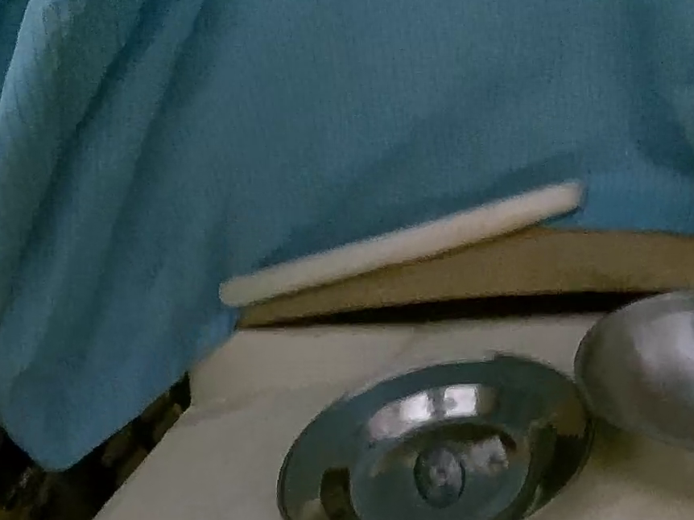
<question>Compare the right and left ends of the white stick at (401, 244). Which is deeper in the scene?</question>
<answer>the left end</answer>
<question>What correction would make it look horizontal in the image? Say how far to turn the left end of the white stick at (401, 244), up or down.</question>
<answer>turn it 16° up</answer>
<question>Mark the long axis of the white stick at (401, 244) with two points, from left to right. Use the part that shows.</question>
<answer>(222, 306) and (586, 201)</answer>
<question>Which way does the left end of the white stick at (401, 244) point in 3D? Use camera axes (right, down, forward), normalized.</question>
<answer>(-0.91, 0.29, 0.30)</answer>
